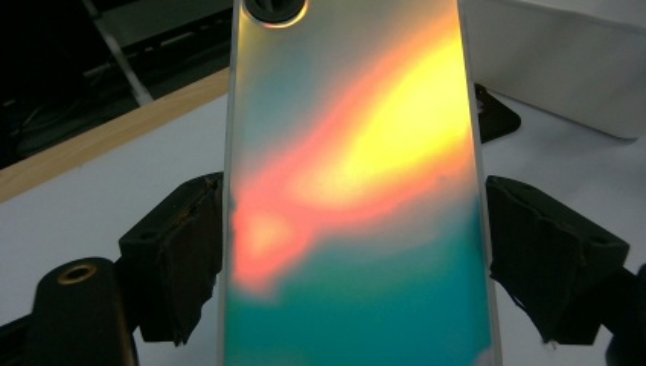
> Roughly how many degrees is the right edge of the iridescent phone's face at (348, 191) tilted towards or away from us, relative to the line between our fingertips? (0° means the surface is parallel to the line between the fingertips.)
0 degrees
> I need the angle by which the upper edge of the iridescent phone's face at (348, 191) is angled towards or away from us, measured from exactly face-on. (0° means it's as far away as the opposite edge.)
Away by 4 degrees
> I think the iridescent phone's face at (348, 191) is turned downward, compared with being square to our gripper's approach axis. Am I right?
Nope
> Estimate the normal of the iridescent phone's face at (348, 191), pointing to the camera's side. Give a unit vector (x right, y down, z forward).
x=0.01, y=-0.10, z=-1.00
